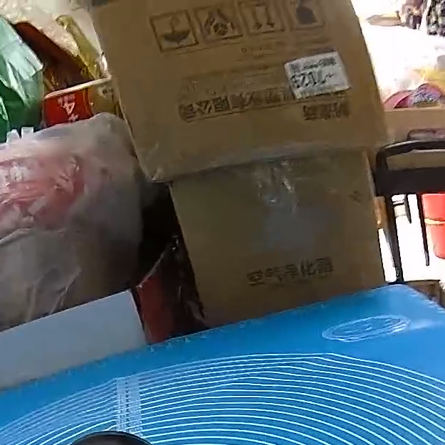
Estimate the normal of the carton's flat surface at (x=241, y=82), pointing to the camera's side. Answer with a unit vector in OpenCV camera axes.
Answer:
(0.09, 0.17, -0.98)
